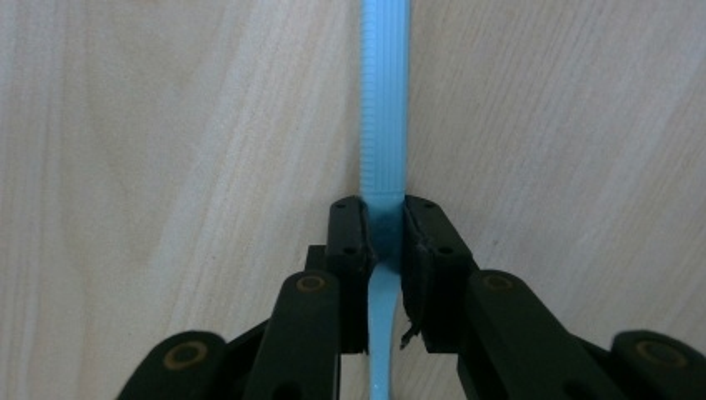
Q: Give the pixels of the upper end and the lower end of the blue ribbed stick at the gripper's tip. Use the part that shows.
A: <386, 0> and <381, 399>
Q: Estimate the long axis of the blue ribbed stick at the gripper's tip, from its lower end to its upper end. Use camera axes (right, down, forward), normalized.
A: [-0.01, -0.97, -0.26]
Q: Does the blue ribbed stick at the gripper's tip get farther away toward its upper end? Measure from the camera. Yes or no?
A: no
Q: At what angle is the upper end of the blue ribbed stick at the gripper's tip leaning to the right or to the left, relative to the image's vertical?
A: to the right by 1°
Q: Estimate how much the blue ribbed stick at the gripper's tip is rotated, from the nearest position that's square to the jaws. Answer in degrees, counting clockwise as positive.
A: 0
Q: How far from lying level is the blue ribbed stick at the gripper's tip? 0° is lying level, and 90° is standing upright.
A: 1°
